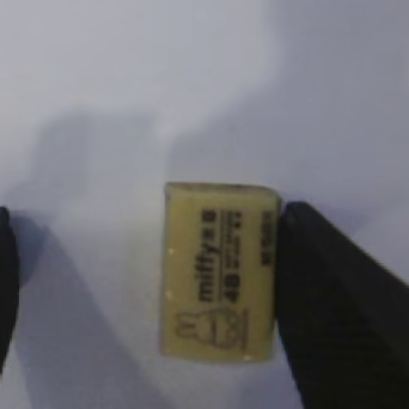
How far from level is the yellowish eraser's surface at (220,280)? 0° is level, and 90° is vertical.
4 degrees
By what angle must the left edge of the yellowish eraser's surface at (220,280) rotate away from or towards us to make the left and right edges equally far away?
turn it away from us by 3 degrees
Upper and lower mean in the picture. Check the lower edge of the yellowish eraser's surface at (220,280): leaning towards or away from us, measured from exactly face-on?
away
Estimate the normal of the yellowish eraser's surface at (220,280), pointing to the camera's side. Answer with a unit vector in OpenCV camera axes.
x=0.03, y=0.20, z=-0.98
